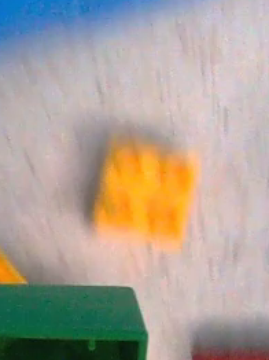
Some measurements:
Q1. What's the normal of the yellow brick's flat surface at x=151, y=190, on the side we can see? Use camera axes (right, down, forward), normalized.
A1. [0.20, -0.02, -0.98]

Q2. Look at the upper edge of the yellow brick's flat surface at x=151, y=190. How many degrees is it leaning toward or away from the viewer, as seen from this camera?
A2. 0°

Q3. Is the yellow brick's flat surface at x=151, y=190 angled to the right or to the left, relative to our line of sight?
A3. right

